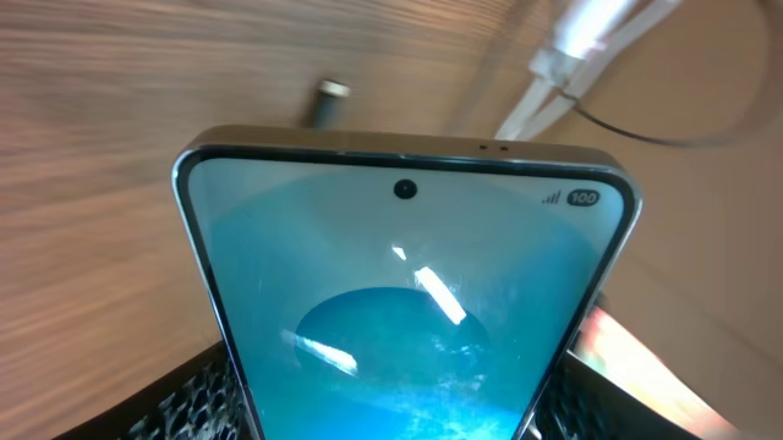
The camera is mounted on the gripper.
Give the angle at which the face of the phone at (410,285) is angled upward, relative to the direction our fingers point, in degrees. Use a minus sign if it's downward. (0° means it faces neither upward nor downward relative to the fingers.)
-4
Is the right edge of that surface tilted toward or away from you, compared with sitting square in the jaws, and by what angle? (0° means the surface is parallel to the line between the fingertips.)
Toward by 1°
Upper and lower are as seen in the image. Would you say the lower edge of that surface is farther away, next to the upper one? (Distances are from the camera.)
Yes
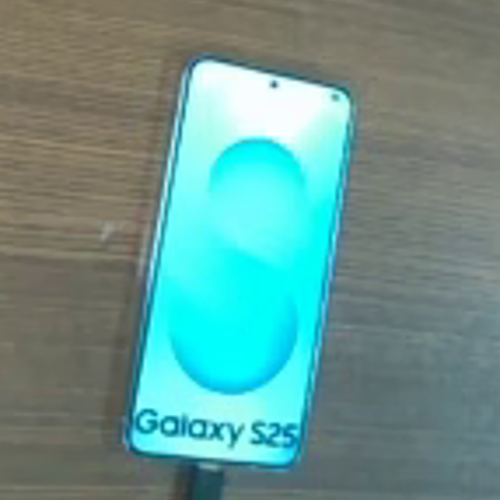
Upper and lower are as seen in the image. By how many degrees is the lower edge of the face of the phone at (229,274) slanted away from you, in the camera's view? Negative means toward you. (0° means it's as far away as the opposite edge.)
5
